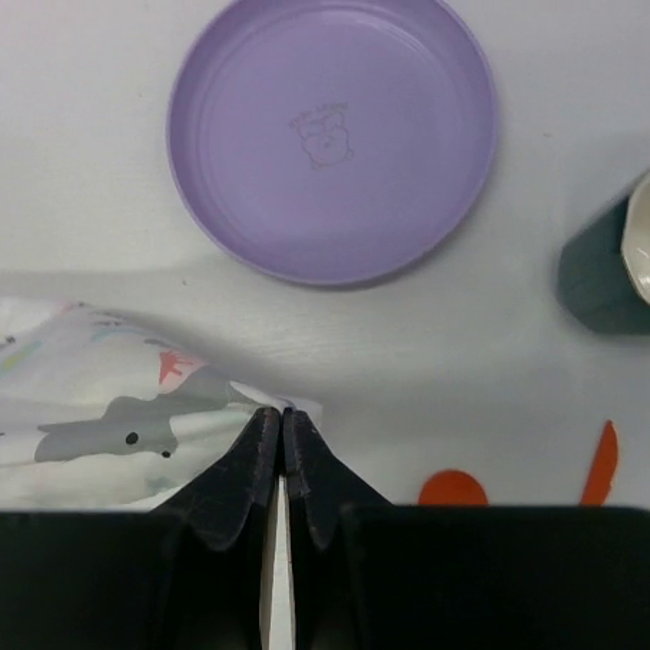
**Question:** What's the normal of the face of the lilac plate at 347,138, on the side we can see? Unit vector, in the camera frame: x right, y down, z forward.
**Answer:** x=-0.03, y=-0.09, z=-0.99

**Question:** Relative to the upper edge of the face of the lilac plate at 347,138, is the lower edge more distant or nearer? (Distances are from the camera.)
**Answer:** nearer

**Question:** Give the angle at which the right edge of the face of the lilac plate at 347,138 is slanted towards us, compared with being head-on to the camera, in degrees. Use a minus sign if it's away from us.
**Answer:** 0

